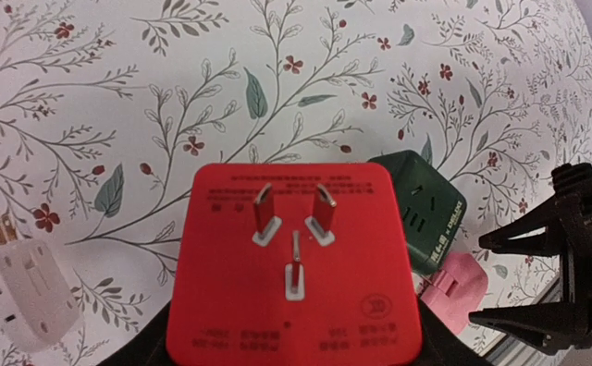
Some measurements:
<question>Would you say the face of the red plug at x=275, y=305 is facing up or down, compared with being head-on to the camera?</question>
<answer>up</answer>
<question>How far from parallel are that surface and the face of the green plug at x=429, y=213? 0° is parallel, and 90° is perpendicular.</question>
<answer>35 degrees</answer>
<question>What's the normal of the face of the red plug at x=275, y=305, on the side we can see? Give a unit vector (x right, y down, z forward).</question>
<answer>[0.04, -0.57, -0.82]</answer>
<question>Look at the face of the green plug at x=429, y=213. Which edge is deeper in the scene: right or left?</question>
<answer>the right edge</answer>
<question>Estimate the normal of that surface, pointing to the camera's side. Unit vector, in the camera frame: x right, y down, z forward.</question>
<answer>[0.29, -0.04, -0.96]</answer>
